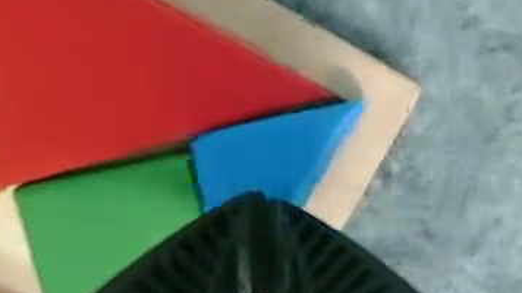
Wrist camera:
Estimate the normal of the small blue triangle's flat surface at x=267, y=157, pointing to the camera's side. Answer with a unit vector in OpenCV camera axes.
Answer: x=-0.03, y=0.30, z=-0.95
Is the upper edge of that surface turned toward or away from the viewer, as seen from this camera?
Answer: Toward
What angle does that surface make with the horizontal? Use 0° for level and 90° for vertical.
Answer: 5 degrees
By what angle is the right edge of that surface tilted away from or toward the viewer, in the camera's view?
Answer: 1 degree toward
